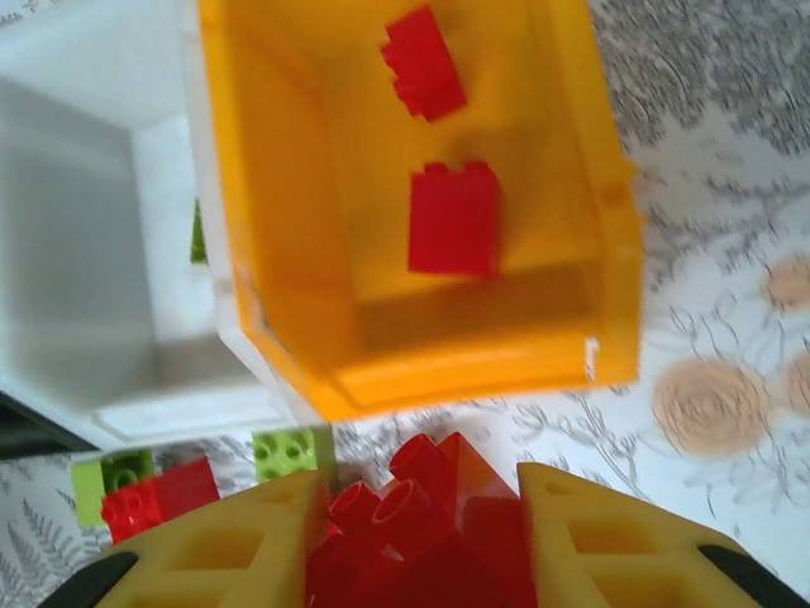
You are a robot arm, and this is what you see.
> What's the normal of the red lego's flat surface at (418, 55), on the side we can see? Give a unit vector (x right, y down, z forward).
[-0.32, -0.04, -0.95]
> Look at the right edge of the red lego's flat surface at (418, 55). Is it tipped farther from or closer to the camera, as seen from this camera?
closer to the camera
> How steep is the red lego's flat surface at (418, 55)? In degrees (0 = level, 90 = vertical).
2 deg
